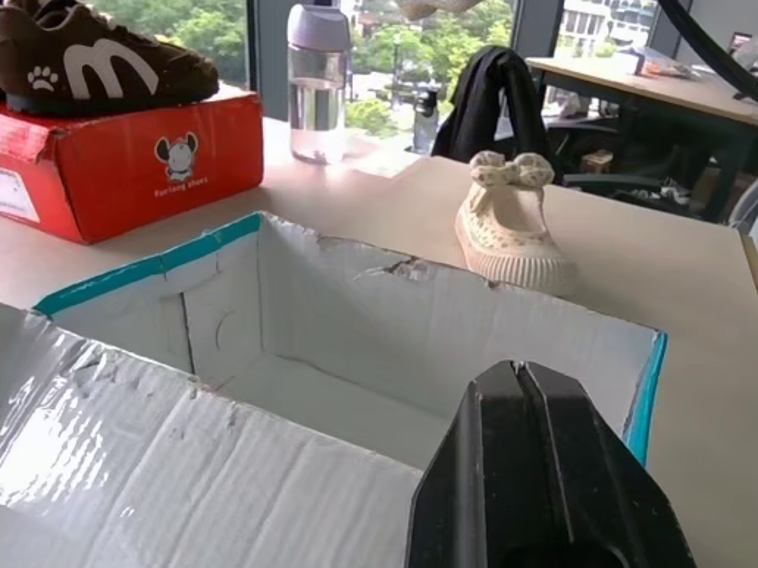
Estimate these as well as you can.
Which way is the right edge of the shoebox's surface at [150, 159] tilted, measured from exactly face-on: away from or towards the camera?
away
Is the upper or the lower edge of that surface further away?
lower
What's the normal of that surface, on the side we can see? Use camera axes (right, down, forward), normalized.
(0.86, 0.23, -0.46)
